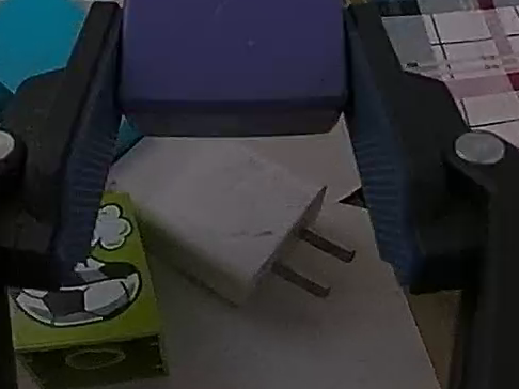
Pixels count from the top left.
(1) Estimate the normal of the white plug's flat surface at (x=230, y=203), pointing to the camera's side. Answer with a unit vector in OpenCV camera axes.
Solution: [0.14, -0.50, -0.86]
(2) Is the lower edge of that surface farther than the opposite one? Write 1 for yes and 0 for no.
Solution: 0
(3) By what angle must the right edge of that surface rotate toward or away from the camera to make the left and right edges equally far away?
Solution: turn it 7 degrees toward the camera
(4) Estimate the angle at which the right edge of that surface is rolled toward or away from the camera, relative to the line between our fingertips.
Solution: 6 degrees away
